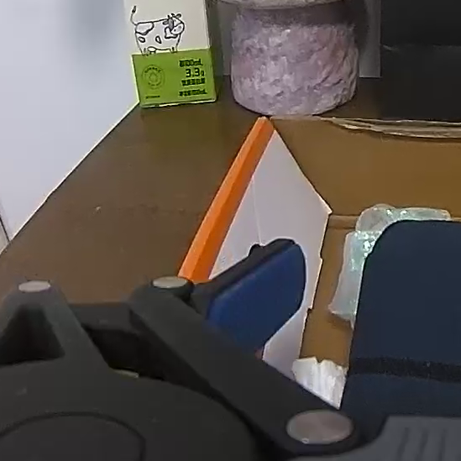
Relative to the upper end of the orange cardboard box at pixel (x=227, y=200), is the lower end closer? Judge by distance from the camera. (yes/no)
Yes
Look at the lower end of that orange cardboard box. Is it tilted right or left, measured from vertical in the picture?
Left
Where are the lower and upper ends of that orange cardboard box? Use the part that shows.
(x=189, y=281) and (x=269, y=119)
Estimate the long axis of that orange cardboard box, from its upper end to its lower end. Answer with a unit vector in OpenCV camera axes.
[-0.28, 0.59, -0.76]
